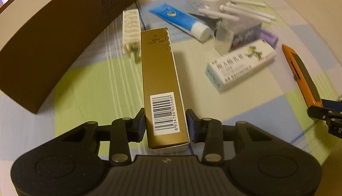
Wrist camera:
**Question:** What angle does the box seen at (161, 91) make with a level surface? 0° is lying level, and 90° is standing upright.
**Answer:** 2°

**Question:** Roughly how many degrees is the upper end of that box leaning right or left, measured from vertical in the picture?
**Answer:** Left by 8°

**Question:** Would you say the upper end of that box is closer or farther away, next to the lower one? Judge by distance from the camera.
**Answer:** Farther away

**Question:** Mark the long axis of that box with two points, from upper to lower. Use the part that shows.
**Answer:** (153, 29) and (170, 152)

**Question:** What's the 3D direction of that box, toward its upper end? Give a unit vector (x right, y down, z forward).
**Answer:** [-0.15, -0.89, 0.44]

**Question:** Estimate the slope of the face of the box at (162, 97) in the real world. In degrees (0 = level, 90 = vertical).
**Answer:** 4°

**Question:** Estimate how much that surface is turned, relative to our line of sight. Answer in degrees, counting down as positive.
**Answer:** -26

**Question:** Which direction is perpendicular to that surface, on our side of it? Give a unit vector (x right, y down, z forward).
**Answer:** [-0.06, -0.43, -0.90]

